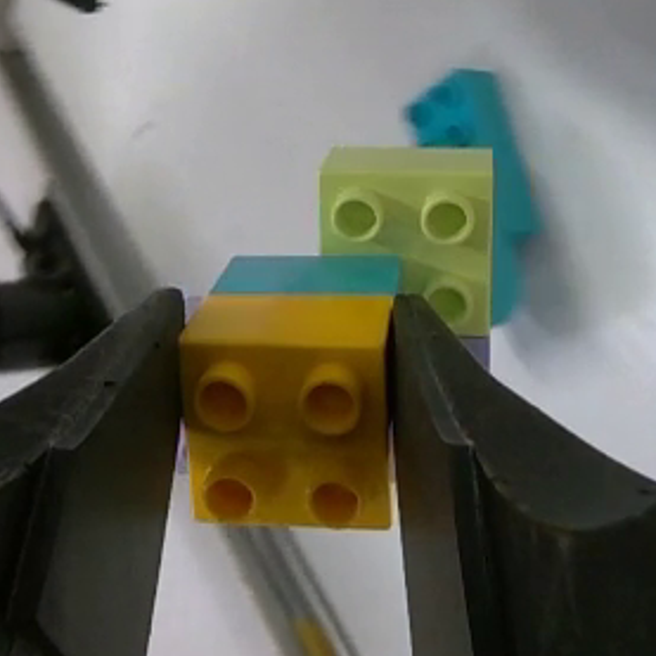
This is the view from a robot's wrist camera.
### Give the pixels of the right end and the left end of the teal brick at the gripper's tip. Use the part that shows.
x=401, y=276 and x=212, y=274

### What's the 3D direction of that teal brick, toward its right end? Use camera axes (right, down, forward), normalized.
(0.99, 0.01, -0.10)

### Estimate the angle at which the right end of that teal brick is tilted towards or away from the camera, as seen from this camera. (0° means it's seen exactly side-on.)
7 deg towards

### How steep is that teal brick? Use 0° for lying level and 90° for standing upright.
47 deg

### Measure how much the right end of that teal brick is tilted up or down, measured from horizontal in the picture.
0 deg

